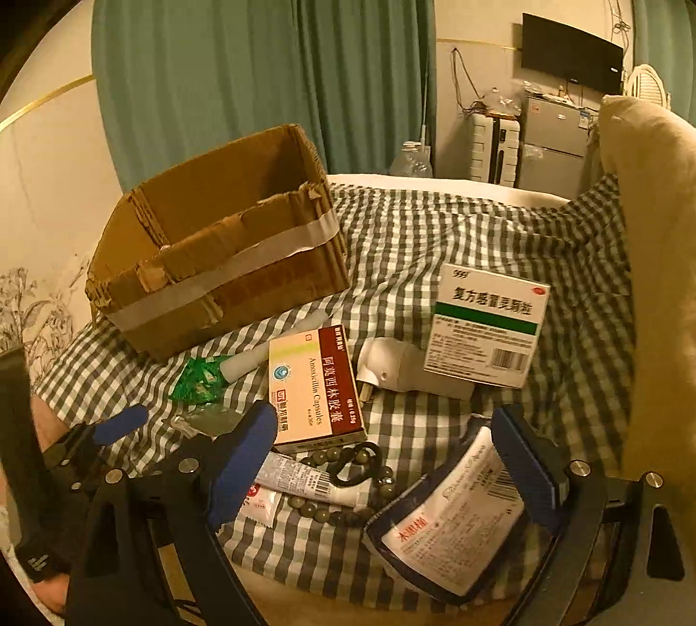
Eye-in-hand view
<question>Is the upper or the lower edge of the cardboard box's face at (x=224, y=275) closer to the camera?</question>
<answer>upper</answer>
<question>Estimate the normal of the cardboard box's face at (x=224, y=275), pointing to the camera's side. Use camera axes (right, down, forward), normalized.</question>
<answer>x=0.40, y=0.75, z=-0.53</answer>
